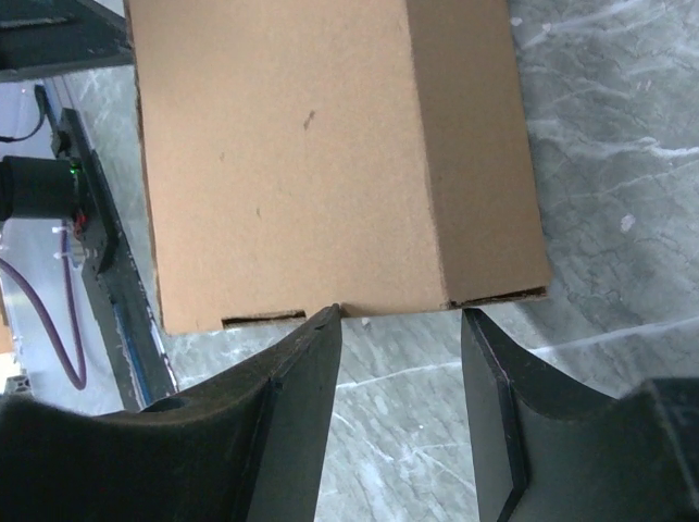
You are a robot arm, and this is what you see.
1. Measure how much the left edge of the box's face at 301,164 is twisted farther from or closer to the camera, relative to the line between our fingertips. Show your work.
Normal (right, down, forward): x=-0.73, y=0.01, z=-0.69
Line between the fingertips: x=0.99, y=0.00, z=-0.16
Result: Farther by 38 deg.
